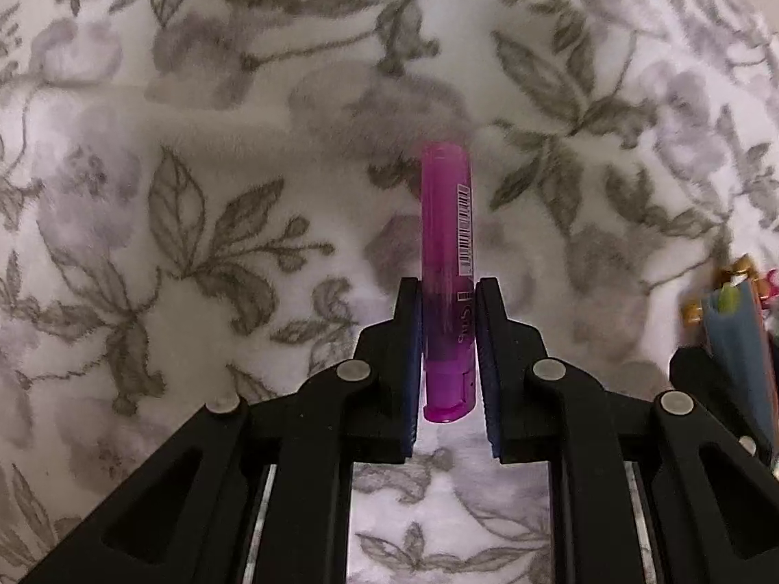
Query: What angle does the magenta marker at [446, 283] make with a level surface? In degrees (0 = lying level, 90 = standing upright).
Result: 1 degree
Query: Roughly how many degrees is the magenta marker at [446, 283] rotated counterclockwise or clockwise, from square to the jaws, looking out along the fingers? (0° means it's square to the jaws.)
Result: CCW by 1 degree
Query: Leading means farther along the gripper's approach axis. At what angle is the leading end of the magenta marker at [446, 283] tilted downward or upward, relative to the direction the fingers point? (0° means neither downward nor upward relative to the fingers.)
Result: up by 63 degrees
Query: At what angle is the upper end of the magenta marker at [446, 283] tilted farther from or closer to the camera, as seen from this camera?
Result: closer by 2 degrees
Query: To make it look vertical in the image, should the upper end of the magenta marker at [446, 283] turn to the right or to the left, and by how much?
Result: 0 degrees
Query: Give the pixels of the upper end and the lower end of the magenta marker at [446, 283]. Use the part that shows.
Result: [446, 142] and [447, 423]
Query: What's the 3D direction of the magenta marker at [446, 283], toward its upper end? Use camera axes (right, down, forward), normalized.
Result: x=0.00, y=-1.00, z=-0.05
